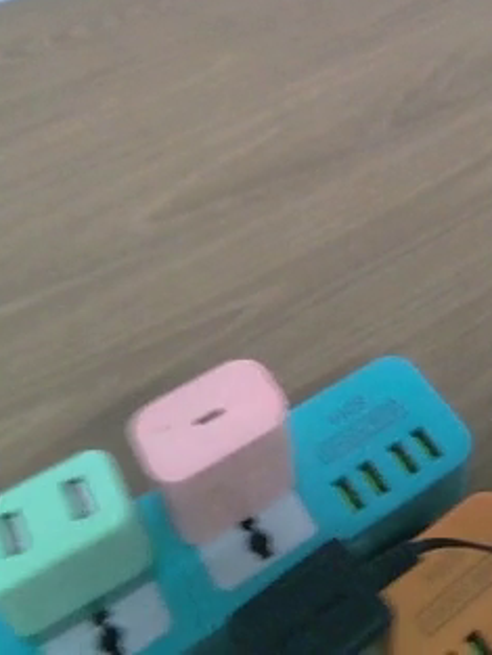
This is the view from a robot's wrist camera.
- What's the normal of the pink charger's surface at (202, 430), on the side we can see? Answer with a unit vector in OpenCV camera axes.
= x=-0.10, y=-0.58, z=-0.80
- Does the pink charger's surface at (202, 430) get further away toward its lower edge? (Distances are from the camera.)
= no
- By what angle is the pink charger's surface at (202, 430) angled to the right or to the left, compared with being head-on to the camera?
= to the left by 10 degrees
